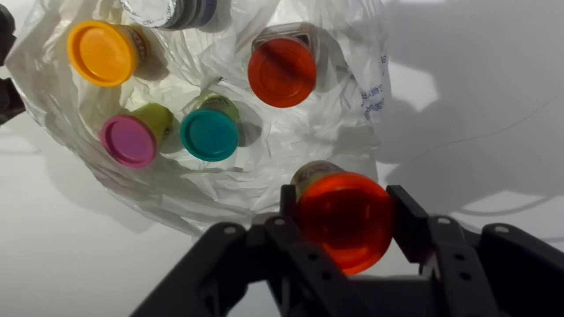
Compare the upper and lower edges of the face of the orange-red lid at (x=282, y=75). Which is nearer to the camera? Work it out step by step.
Normal (right, down, forward): x=-0.10, y=0.44, z=-0.89
Result: the upper edge
